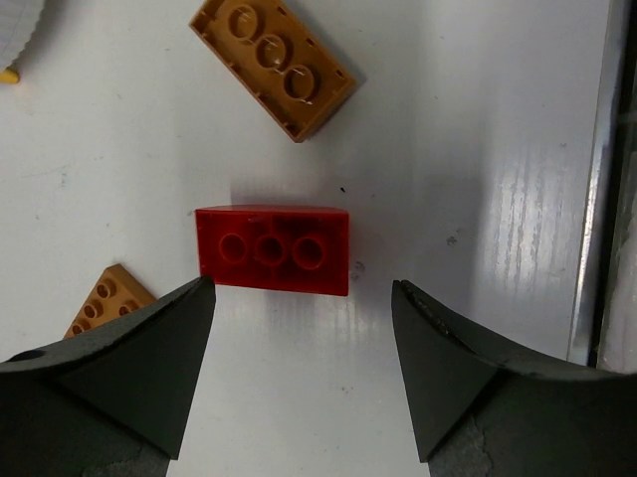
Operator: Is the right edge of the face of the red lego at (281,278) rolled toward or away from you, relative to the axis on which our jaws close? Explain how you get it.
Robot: Normal (right, down, forward): (-0.25, 0.14, -0.96)
Line between the fingertips: (1.00, 0.01, 0.00)
Result: toward me
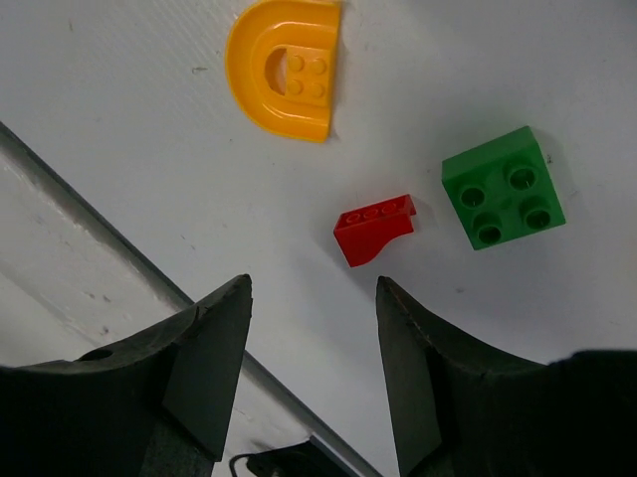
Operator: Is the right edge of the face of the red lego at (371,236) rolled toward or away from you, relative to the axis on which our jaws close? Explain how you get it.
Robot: Normal (right, down, forward): (-0.23, 0.53, -0.82)
Line between the fingertips: (1.00, 0.00, -0.03)
Result: toward me
